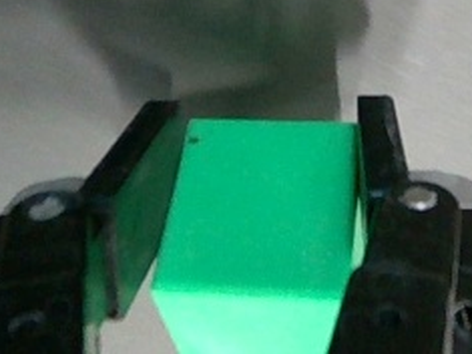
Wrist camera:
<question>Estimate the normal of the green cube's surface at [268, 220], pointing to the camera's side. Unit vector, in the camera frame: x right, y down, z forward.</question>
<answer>(-0.01, -0.47, -0.88)</answer>
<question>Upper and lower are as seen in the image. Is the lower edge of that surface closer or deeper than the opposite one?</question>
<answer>closer</answer>
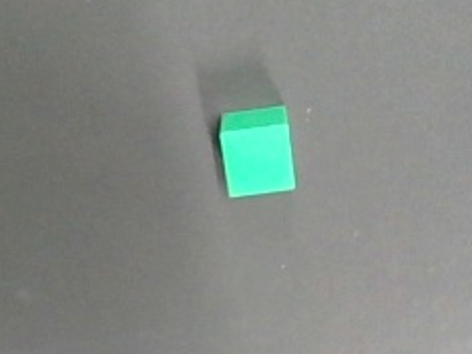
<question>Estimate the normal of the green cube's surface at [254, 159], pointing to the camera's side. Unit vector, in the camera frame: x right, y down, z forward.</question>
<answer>(-0.03, 0.34, -0.94)</answer>
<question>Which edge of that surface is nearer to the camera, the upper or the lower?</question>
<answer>upper</answer>
